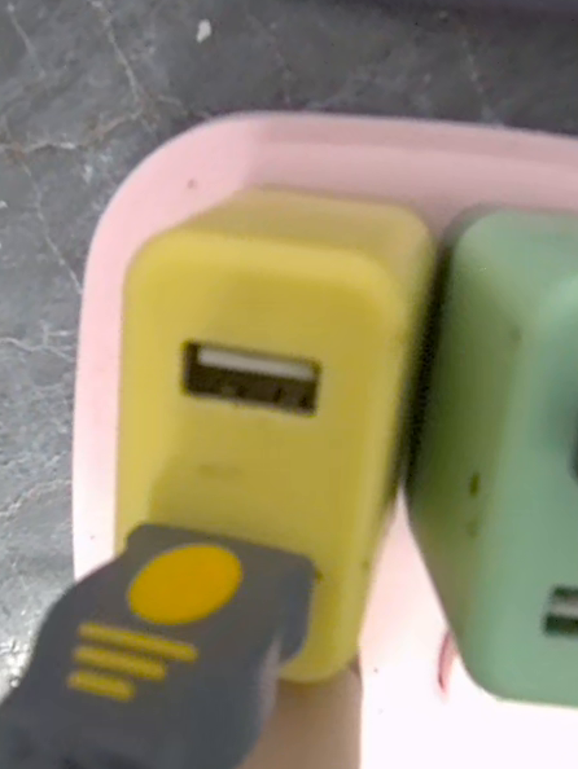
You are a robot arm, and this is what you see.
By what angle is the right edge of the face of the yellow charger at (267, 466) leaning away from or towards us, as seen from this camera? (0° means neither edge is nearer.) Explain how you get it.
Normal (right, down, forward): x=-0.05, y=0.23, z=-0.97
Result: towards by 4 degrees
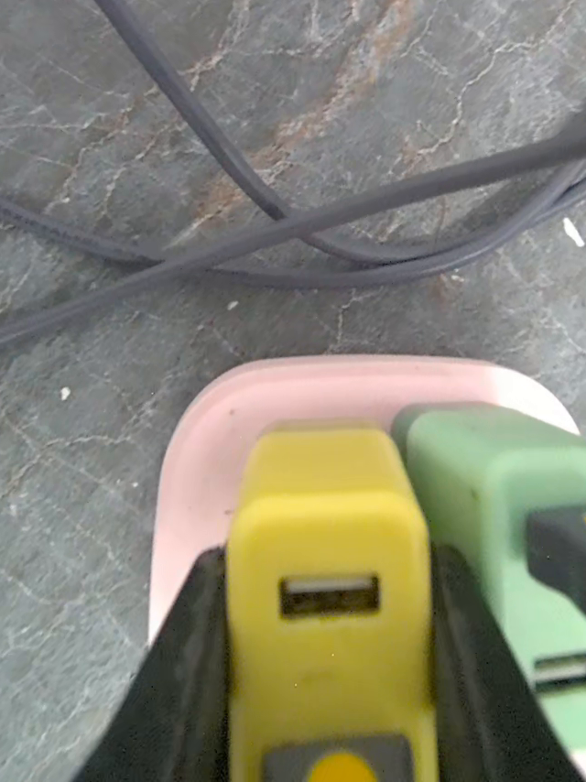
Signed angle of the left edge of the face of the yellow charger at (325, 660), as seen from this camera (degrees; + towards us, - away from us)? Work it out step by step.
Normal (right, down, forward): x=0.00, y=0.15, z=-0.99
Result: 4
